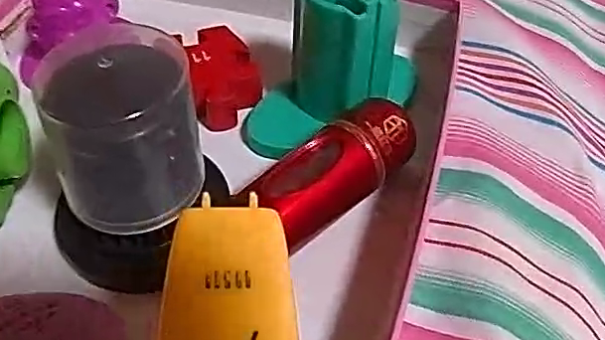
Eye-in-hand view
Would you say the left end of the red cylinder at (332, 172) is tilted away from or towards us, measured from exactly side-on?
Towards.
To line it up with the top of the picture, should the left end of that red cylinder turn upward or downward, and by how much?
Turn it up by 37°.
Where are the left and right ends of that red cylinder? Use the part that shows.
(256, 229) and (407, 115)
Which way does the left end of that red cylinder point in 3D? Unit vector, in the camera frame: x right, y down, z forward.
[-0.73, 0.54, -0.42]
